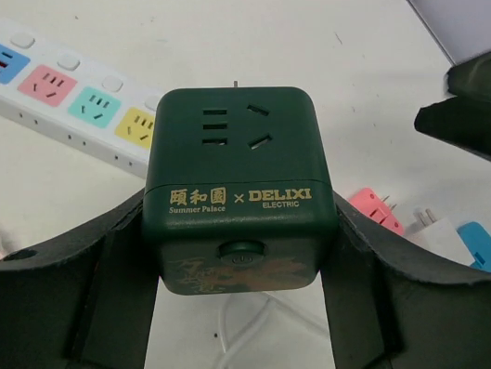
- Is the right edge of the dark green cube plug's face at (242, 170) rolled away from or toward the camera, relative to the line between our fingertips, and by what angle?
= Away by 1°.
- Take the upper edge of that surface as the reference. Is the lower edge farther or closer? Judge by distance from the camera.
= Closer.
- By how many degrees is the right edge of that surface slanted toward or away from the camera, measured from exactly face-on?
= Toward by 1°.
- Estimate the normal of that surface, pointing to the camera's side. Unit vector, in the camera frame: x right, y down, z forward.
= x=-0.01, y=-0.53, z=-0.85
